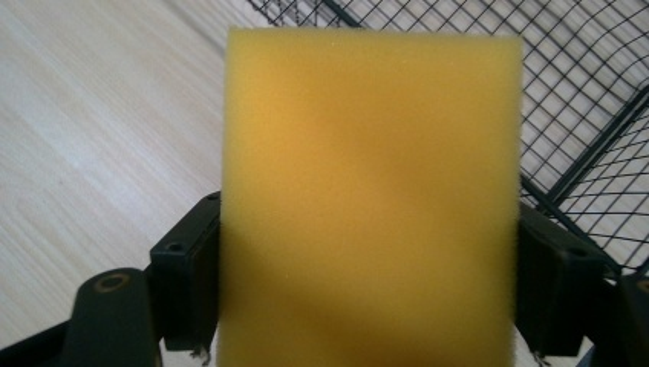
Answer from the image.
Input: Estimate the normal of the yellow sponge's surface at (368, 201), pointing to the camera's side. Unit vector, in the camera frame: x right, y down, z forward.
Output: (0.00, 0.04, -1.00)
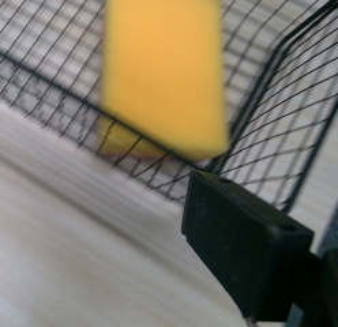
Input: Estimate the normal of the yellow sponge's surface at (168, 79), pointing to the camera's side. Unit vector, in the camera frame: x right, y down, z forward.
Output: (0.33, -0.23, -0.92)
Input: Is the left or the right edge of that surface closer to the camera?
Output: the left edge
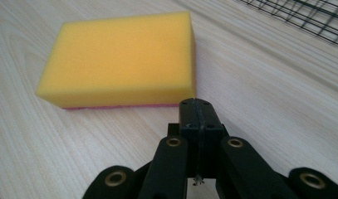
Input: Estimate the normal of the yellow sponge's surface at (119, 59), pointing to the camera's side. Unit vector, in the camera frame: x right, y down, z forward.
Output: (-0.17, -0.41, -0.90)
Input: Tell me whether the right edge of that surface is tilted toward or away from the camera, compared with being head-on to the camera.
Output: toward the camera
